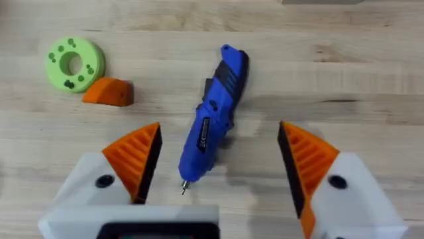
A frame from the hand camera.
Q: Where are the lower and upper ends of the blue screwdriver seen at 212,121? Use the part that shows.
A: 182,194 and 241,50
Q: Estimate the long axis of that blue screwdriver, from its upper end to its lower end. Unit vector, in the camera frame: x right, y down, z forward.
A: [-0.38, 0.93, -0.02]
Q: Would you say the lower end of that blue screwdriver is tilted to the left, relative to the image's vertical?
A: yes
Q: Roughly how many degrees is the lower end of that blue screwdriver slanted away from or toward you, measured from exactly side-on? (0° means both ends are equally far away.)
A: 1° toward
